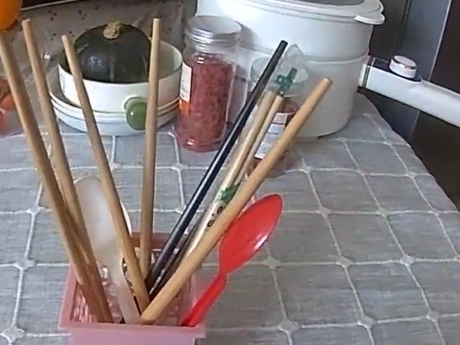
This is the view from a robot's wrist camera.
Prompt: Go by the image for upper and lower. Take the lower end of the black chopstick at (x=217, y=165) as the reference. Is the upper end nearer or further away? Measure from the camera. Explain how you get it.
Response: Ends: upper (x=284, y=40); lower (x=148, y=291)
Axis, lower to upper (right, down, forward): x=0.48, y=-0.86, z=-0.19
Result: nearer

